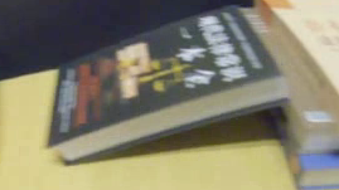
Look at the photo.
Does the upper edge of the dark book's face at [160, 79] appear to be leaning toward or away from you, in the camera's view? Away
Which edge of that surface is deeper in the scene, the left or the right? Left
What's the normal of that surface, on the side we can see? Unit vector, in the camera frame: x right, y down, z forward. (-0.38, -0.68, -0.63)
